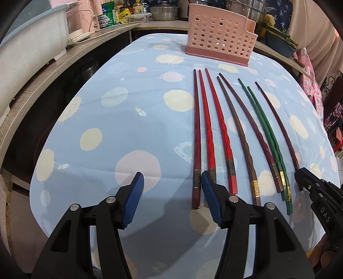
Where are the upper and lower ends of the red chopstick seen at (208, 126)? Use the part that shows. (199, 70) and (212, 183)
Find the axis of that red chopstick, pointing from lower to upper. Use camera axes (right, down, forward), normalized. (0.07, -0.85, 0.52)
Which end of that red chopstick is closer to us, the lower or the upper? Lower.
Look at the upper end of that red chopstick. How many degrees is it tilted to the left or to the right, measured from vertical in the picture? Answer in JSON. {"direction": "left", "degrees": 6}
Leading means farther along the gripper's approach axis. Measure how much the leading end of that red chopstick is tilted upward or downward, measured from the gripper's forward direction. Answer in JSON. {"direction": "up", "degrees": 43}
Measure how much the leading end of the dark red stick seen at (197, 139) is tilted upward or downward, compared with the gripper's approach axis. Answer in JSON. {"direction": "up", "degrees": 43}
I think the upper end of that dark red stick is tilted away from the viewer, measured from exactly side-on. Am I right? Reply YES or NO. YES
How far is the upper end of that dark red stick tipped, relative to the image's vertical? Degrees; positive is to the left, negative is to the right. 0
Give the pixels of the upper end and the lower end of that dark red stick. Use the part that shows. (194, 69) and (195, 209)
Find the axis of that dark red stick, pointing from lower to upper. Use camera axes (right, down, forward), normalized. (0.10, -0.85, 0.52)
